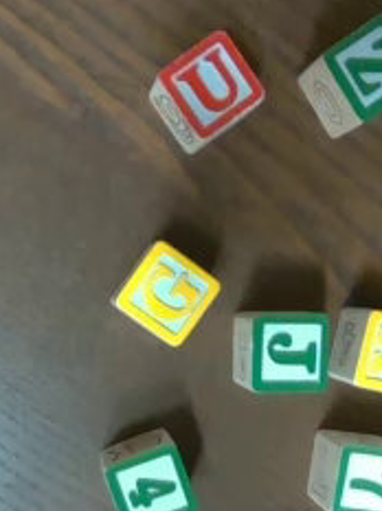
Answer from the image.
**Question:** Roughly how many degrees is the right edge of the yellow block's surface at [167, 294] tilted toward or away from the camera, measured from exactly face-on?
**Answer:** 8 deg away

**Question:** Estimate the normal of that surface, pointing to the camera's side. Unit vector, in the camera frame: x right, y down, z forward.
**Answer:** [0.18, -0.03, -0.98]

